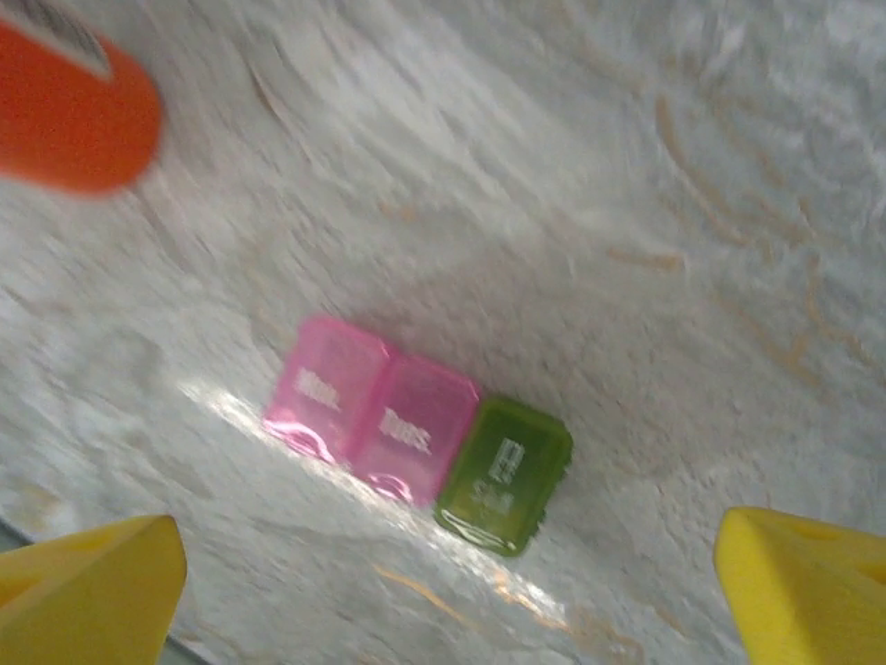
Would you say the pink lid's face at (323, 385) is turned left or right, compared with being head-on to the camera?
Left.
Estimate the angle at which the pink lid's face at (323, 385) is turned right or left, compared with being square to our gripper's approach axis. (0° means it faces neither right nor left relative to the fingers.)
Left by 8°.
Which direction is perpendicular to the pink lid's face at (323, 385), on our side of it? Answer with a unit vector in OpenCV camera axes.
[-0.13, -0.07, -0.99]
